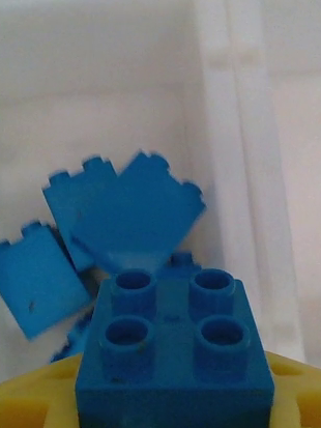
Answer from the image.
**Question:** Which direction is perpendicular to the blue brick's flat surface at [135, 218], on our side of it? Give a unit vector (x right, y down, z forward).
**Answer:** x=-0.06, y=-0.15, z=-0.99

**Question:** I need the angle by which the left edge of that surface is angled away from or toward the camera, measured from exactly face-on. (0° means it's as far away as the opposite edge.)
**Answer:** 7° away

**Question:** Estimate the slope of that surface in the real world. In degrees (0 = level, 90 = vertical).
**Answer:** 5°

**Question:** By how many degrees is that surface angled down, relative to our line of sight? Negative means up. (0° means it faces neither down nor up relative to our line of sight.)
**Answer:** -8

